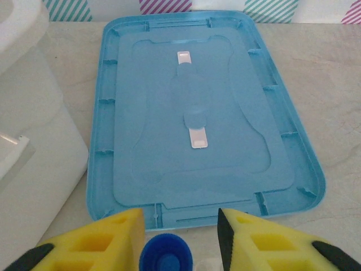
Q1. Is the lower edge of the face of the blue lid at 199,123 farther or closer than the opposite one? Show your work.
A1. Normal (right, down, forward): x=0.02, y=-0.50, z=-0.86
Result: Closer

